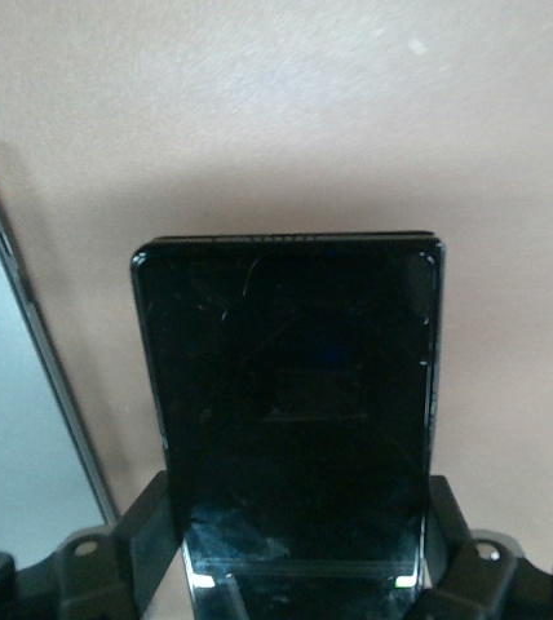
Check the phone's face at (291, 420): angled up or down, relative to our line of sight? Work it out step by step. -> Normal (right, down, forward): (-0.14, 0.34, -0.93)
Result: down
